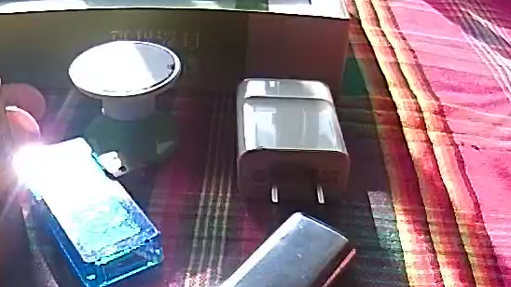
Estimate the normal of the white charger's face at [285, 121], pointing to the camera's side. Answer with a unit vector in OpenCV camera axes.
x=0.07, y=-0.76, z=-0.65

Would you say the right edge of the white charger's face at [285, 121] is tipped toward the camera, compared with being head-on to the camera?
no

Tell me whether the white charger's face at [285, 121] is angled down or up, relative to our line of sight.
up

